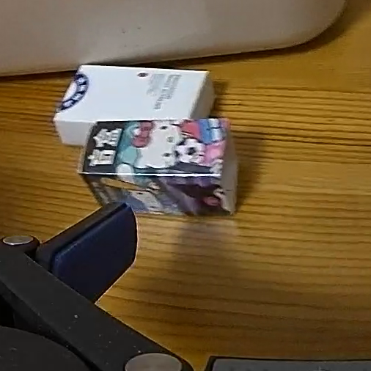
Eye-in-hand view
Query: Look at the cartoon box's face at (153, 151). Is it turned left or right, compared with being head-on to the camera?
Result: Left.
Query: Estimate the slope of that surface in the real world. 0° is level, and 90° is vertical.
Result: 1°.
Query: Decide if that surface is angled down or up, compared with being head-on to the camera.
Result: Up.
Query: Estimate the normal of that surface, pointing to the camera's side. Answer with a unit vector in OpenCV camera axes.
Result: x=-0.25, y=-0.54, z=-0.80
